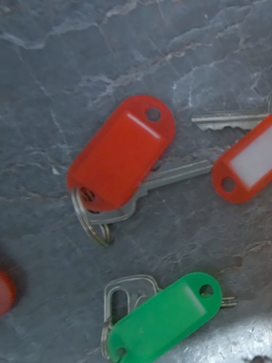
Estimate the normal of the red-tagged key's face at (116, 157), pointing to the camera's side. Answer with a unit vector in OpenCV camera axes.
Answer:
[-0.22, -0.07, -0.97]
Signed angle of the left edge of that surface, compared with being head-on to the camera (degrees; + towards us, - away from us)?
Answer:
-15
